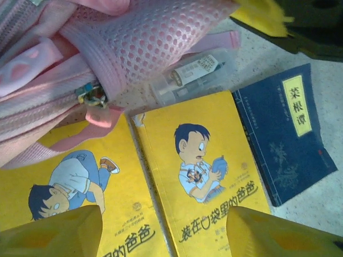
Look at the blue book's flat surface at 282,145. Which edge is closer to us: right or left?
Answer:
Left
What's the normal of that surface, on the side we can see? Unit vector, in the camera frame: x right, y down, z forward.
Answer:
(0.35, -0.09, -0.93)
